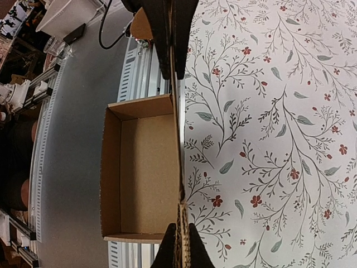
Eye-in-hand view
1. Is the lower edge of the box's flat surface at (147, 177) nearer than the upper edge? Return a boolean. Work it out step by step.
Normal (right, down, forward): [-0.11, -0.35, -0.93]
Result: True
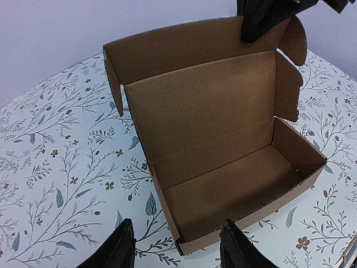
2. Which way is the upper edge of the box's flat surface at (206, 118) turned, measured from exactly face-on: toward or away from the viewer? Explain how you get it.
Normal (right, down, forward): [0.30, 0.52, -0.80]
Result: Toward the viewer.
